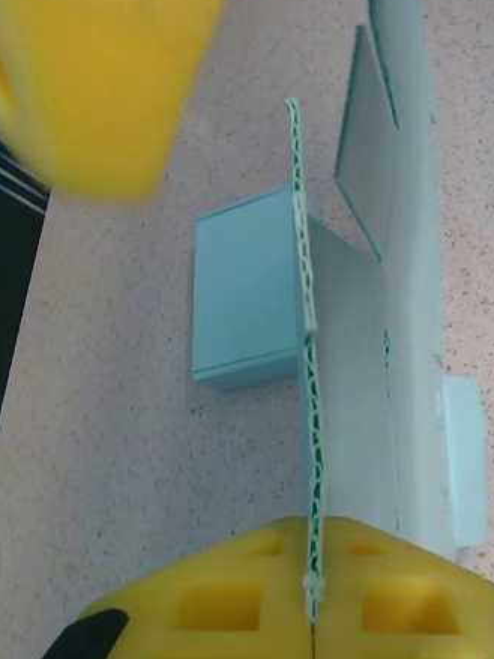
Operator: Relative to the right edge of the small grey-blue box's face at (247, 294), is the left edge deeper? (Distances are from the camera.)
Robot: yes
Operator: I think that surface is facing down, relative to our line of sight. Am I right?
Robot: no
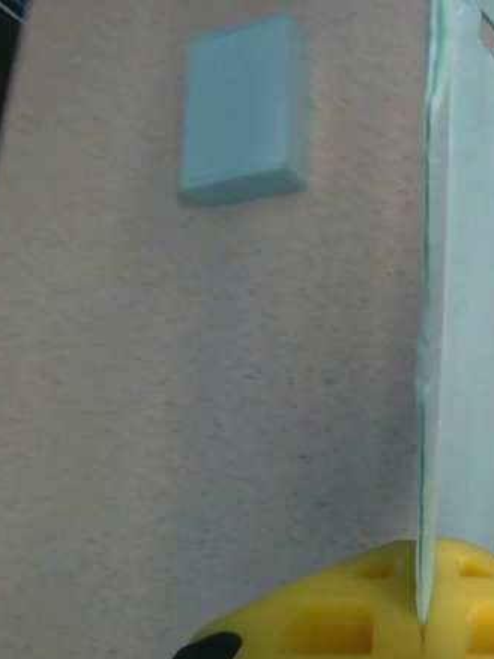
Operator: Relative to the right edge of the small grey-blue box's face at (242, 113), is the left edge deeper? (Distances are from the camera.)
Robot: yes
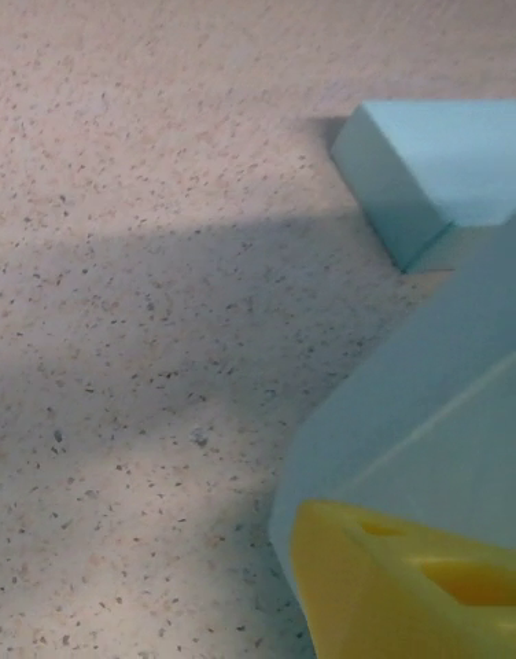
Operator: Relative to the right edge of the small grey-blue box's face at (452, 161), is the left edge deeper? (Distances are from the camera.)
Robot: no
